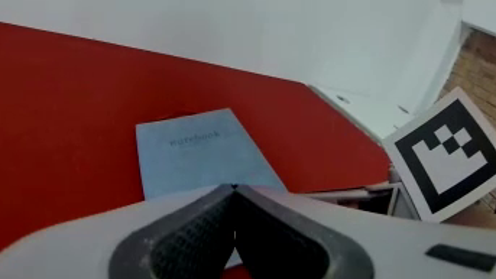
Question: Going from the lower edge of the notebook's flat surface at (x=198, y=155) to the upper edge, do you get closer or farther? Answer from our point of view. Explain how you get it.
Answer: Normal (right, down, forward): [0.13, -0.71, -0.69]
Result: Farther.

